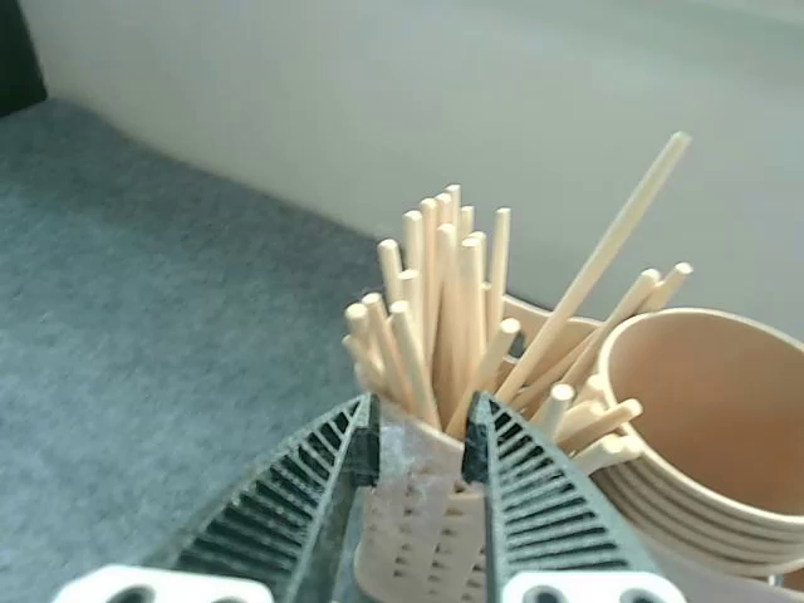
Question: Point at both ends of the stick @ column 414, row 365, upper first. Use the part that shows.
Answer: column 396, row 302 and column 433, row 431

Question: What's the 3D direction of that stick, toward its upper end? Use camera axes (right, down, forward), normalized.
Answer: [-0.22, -0.78, -0.59]

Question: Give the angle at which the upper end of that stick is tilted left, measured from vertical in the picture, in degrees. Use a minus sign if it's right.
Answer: 16

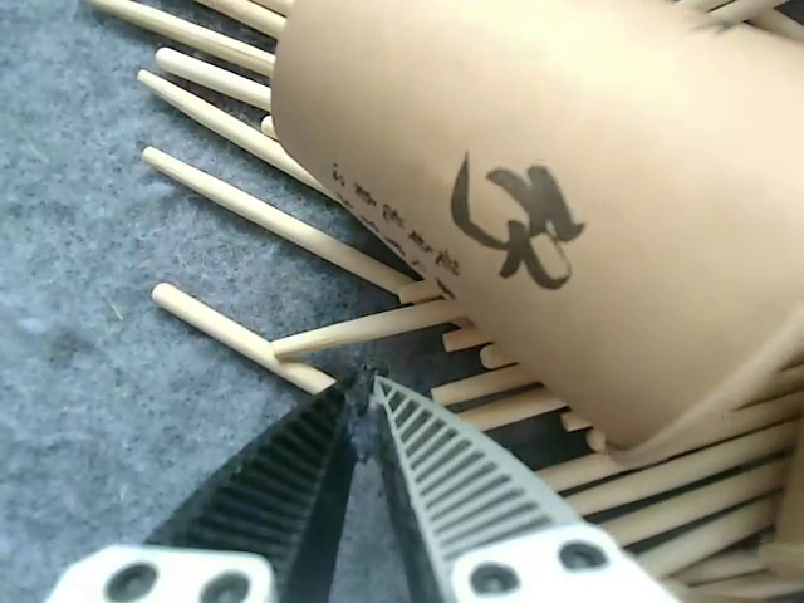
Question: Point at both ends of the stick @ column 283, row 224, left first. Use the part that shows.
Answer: column 142, row 153 and column 406, row 287

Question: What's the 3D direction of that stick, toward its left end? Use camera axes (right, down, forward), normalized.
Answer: [-0.89, -0.45, 0.06]

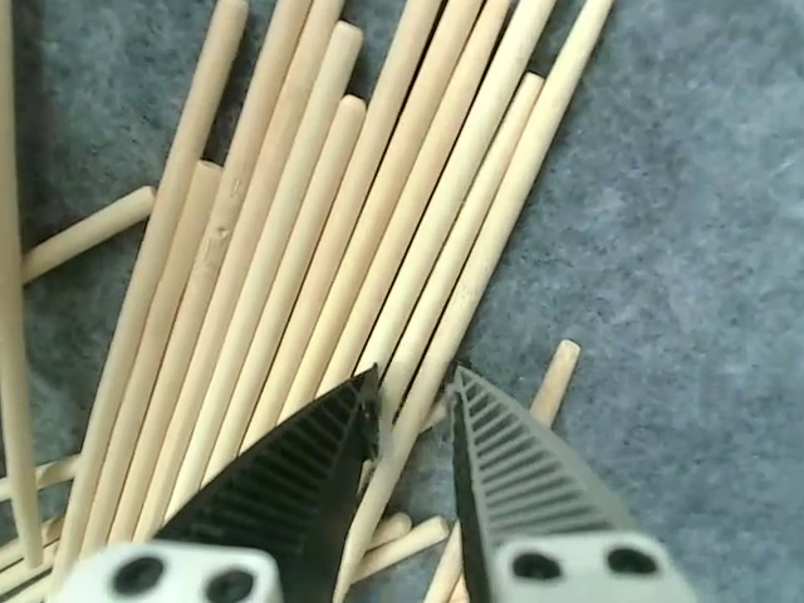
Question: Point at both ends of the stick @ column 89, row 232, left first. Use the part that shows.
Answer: column 16, row 272 and column 157, row 195

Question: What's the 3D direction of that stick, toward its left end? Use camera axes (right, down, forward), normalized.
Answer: [-0.89, 0.41, 0.20]

